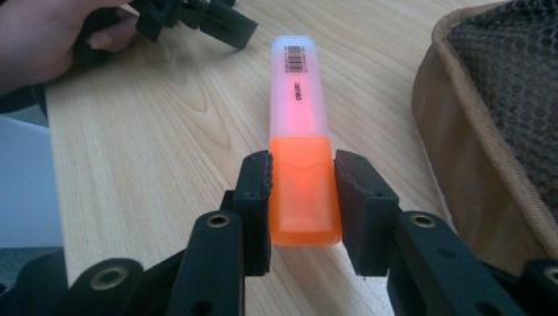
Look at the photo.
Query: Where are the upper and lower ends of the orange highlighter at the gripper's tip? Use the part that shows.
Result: (293, 35) and (304, 245)
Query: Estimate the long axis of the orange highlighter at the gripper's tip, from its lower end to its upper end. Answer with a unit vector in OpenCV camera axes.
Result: x=0.00, y=-0.83, z=0.55
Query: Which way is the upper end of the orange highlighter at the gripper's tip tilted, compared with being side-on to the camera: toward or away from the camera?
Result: Away from the camera.
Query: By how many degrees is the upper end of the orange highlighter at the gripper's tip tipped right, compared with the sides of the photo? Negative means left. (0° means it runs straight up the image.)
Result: -3
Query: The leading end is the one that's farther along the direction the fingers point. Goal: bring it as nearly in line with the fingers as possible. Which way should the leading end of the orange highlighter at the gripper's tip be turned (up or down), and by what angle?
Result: Turn it 38° down.
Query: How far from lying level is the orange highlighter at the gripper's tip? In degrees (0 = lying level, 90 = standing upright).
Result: 4°.
